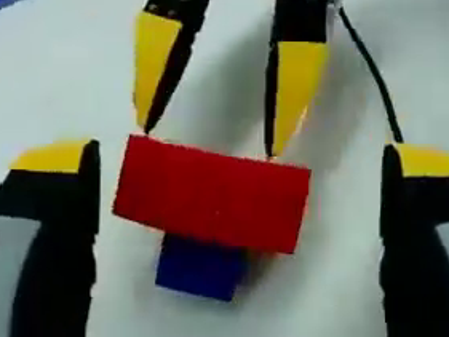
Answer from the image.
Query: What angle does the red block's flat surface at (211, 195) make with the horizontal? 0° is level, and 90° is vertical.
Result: 30°
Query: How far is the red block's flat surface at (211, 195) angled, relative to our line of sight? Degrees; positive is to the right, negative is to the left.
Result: -2
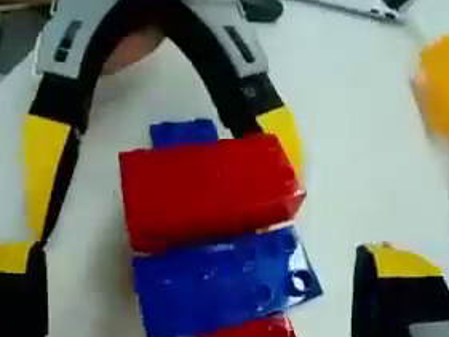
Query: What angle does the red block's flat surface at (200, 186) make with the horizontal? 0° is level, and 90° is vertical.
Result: 6°
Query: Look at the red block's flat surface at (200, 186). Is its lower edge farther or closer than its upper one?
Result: closer
